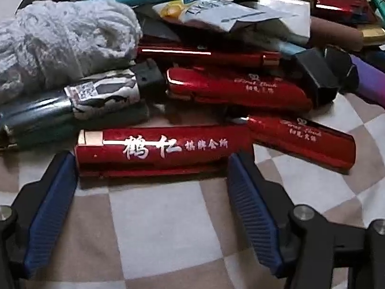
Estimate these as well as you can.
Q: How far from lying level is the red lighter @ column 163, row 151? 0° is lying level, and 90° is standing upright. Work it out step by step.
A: Ends: right column 252, row 141; left column 75, row 157
Axis, left to right (right, down, forward): [0.95, -0.09, 0.29]
Up: [0.25, -0.37, -0.89]
Result: 1 deg.
